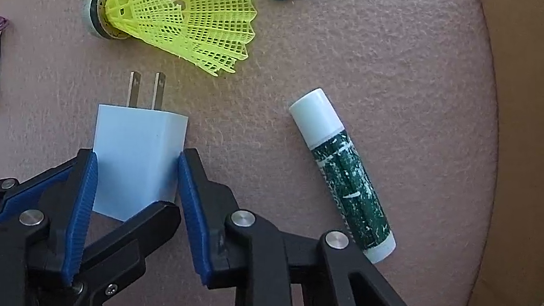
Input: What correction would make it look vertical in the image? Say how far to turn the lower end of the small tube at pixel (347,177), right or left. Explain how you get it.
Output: Ends: lower (383,259); upper (302,97)
Result: turn it 26 degrees left
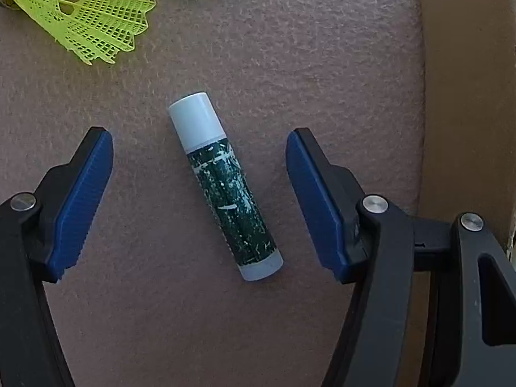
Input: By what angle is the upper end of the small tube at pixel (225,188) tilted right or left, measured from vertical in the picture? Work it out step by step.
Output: Ends: upper (186,96); lower (265,277)
Result: 24 degrees left
